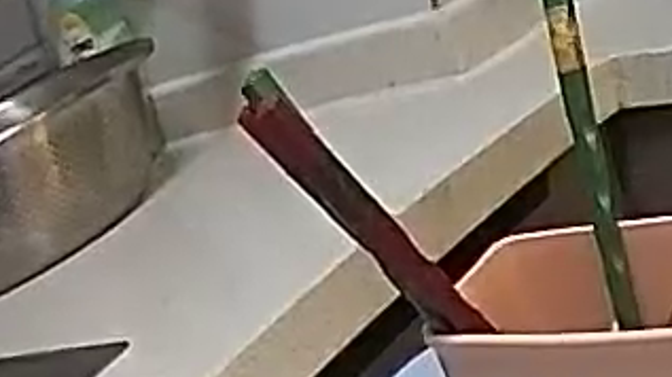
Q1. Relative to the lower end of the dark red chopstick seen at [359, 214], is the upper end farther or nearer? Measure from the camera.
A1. Nearer.

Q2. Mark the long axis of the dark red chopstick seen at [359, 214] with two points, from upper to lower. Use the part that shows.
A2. [242, 83] and [480, 344]

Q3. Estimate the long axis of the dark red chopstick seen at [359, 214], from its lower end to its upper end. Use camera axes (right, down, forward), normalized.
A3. (-0.66, -0.69, -0.28)

